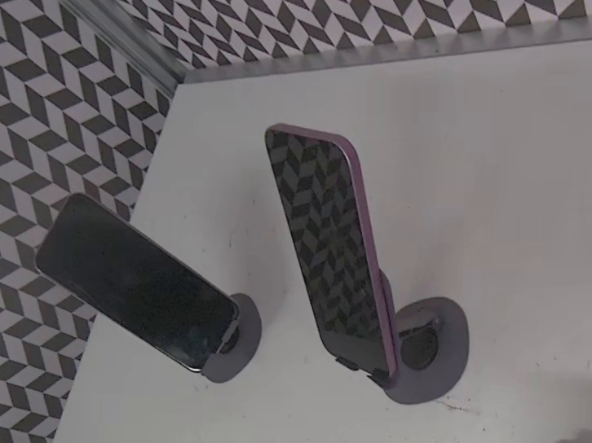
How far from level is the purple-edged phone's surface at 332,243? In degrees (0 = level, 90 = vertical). 54°
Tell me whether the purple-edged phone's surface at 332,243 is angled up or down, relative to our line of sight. down
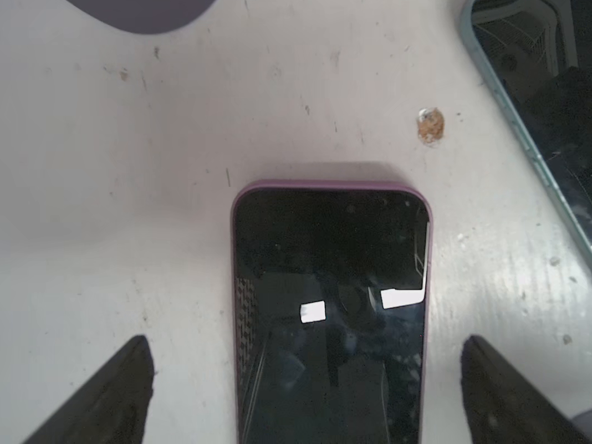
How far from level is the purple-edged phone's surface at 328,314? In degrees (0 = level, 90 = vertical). 1°
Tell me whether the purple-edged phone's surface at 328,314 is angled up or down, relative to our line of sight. down
